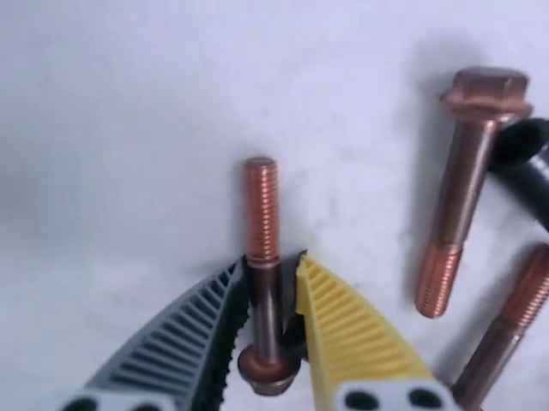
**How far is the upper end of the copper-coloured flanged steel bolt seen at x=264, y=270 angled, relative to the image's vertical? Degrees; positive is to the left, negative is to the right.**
1

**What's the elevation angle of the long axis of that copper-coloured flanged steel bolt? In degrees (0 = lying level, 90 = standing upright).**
4 degrees

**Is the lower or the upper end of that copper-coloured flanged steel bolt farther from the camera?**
The lower end

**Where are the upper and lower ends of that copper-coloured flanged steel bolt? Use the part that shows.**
x=262, y=157 and x=267, y=395

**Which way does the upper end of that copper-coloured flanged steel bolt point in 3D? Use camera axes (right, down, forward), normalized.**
x=-0.01, y=-0.95, z=-0.31

